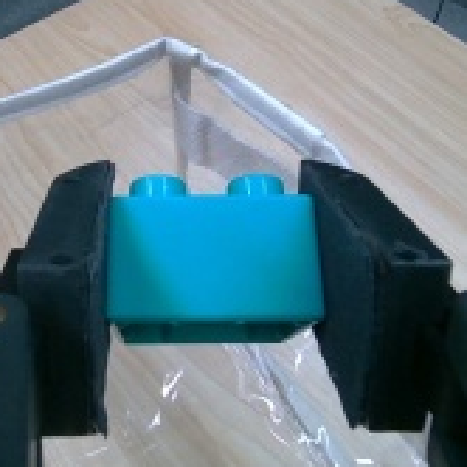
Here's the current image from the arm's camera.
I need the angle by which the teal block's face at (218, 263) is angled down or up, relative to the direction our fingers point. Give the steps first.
Normal (right, down, forward): x=0.16, y=-0.27, z=-0.95
Fingers: x=-0.12, y=-0.41, z=0.90
Result: 40 degrees up
